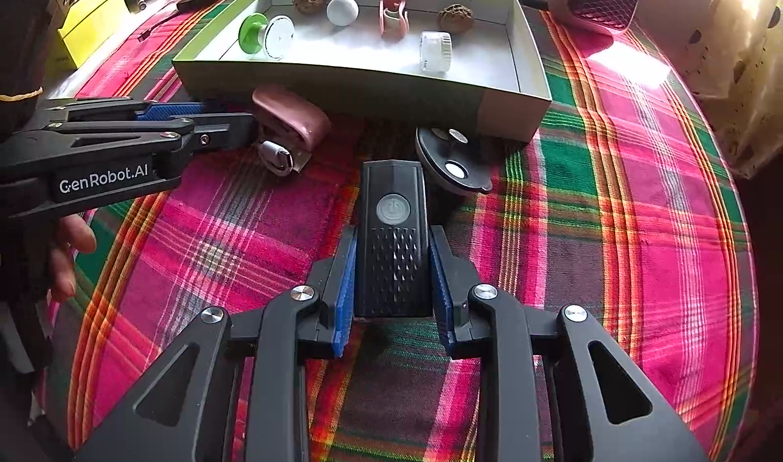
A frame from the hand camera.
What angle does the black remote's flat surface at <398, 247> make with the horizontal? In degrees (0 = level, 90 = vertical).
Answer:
3 degrees
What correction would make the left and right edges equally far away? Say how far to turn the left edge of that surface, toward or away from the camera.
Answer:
0 degrees
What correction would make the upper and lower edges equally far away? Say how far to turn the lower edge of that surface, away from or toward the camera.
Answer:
Turn it 20 degrees away from the camera
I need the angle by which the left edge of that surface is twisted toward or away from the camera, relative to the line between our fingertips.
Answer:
2 degrees away
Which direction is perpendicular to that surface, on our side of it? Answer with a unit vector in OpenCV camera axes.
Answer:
x=-0.03, y=-0.40, z=-0.92
